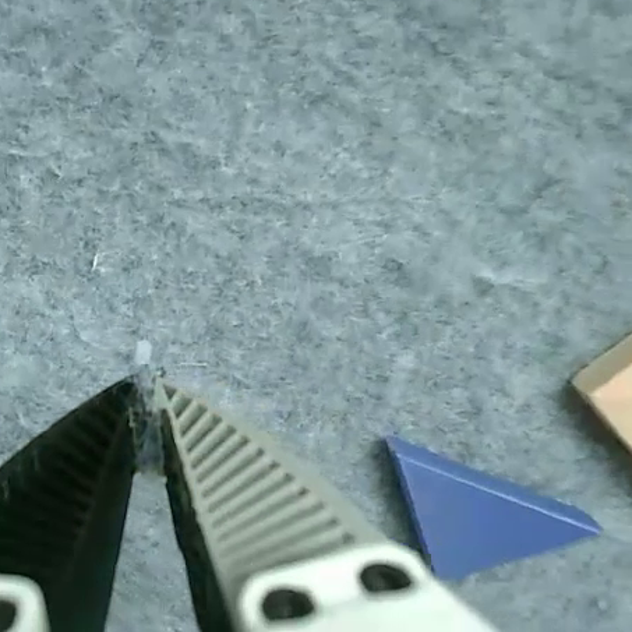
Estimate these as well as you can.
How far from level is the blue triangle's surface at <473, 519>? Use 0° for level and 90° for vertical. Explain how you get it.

Normal (right, down, forward): (0.19, 0.36, -0.91)
Up: (0.18, 0.37, -0.91)
Result: 0 deg

